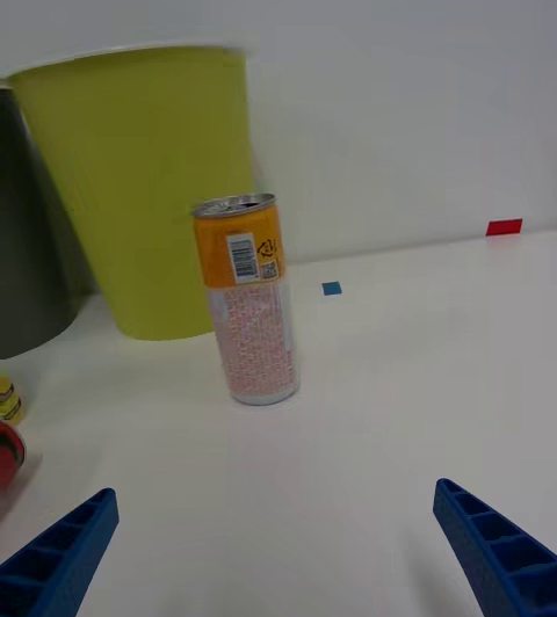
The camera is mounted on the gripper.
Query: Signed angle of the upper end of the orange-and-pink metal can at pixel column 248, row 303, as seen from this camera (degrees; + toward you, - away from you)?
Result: 24
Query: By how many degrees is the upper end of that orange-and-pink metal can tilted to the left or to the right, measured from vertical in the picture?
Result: To the left by 9 deg.
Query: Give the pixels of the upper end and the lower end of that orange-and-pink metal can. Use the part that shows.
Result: column 230, row 196 and column 265, row 405
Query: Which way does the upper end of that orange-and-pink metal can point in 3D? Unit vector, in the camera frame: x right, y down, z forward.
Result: (-0.12, -0.91, -0.40)
